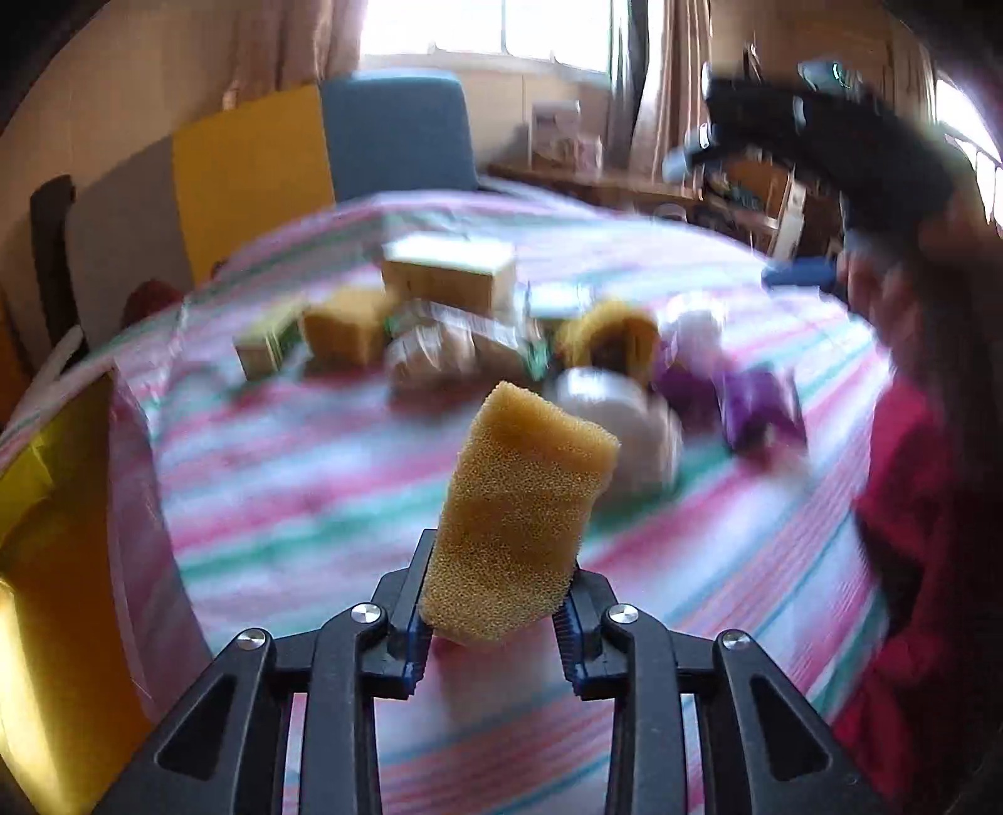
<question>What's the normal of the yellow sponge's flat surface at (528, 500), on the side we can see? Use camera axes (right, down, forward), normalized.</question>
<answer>(0.07, -0.11, -0.99)</answer>
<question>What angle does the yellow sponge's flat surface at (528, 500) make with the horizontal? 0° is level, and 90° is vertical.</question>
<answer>43 degrees</answer>
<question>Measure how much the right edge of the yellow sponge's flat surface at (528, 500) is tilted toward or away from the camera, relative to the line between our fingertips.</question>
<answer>2 degrees away from the camera</answer>
